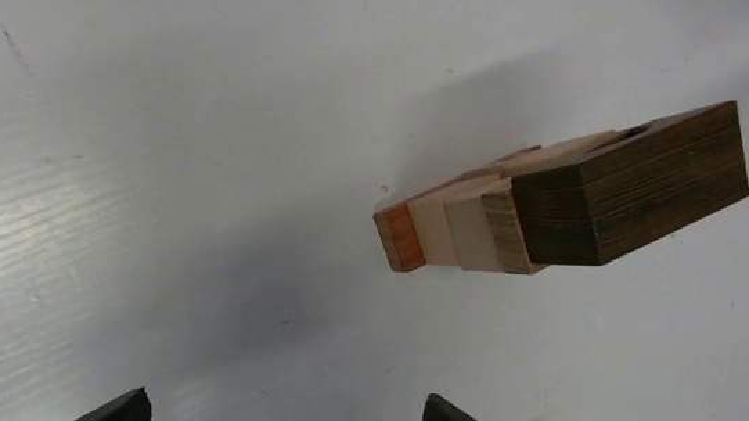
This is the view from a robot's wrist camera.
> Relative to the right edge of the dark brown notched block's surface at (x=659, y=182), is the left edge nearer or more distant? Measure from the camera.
Nearer
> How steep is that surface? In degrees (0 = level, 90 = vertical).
1°
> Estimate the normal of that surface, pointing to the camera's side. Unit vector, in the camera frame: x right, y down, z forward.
x=0.39, y=-0.06, z=-0.92
